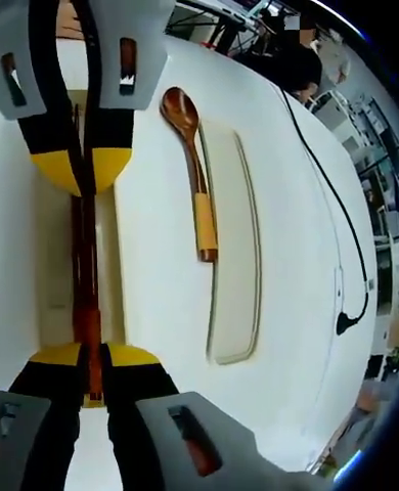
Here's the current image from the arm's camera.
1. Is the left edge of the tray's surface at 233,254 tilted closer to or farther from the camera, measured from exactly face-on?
closer
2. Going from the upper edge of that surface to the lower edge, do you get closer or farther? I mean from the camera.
closer
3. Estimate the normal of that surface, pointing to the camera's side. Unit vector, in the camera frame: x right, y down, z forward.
(0.52, -0.21, -0.83)
